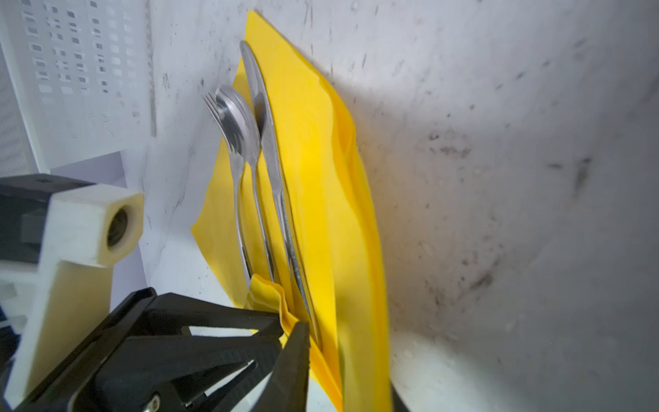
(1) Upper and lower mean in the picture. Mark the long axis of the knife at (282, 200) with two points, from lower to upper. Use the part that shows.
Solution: (316, 351) and (245, 40)
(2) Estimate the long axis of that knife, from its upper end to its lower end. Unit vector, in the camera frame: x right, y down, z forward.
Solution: (0.24, 0.97, 0.03)
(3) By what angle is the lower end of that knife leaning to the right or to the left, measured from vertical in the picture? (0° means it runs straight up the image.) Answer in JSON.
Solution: {"direction": "right", "degrees": 13}
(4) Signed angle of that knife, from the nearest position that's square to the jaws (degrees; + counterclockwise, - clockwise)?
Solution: 15
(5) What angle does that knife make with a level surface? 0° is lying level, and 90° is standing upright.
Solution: 0°.
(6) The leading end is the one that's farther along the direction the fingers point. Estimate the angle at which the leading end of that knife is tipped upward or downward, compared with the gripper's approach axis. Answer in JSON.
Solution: {"direction": "up", "degrees": 63}
